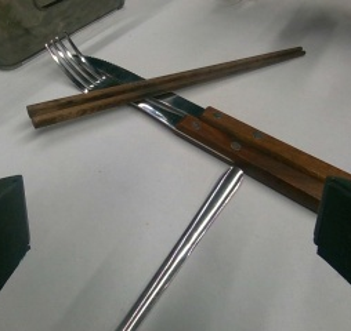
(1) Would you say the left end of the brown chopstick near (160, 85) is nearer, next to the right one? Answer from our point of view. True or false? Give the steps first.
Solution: Ends: left (30, 118); right (304, 49)
Axis, right to left (right, down, forward): (-0.79, 0.32, -0.52)
Result: True.
